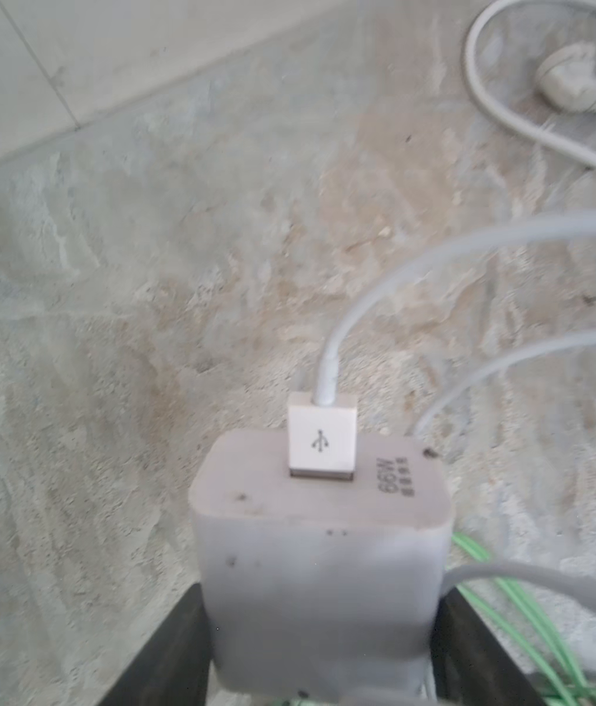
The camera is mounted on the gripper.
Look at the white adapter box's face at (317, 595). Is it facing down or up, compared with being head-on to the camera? Down
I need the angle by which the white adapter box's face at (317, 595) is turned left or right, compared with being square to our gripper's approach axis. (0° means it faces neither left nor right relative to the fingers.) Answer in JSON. {"direction": "left", "degrees": 5}
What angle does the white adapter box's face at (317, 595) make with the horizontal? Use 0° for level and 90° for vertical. 37°
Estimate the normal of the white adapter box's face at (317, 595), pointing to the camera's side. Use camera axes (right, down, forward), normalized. x=-0.12, y=0.30, z=-0.95
